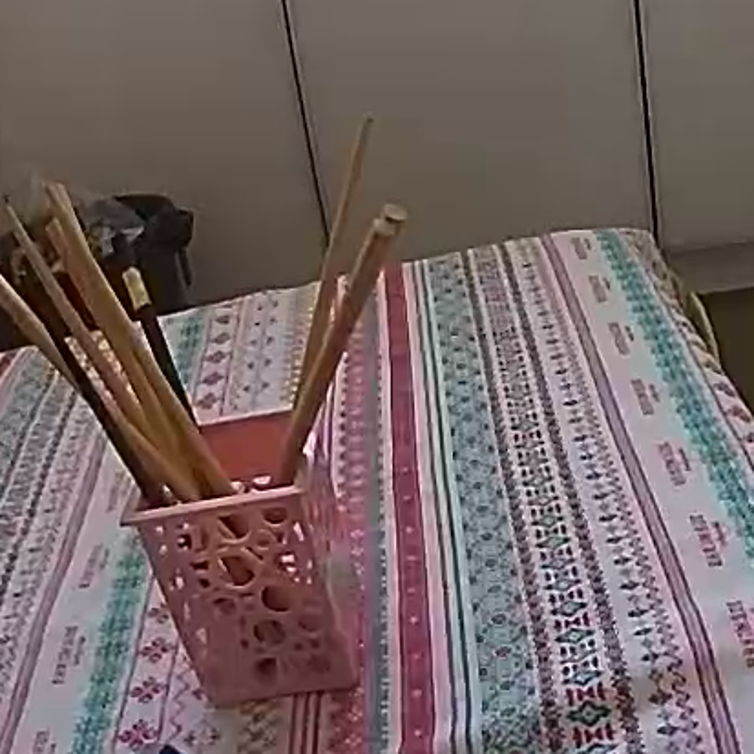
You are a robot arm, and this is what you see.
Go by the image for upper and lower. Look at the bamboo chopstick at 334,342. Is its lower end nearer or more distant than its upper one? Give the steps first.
Ends: lower 276,480; upper 396,207
Axis, upper to lower (right, down, forward): (-0.32, 0.66, 0.68)
Result: more distant
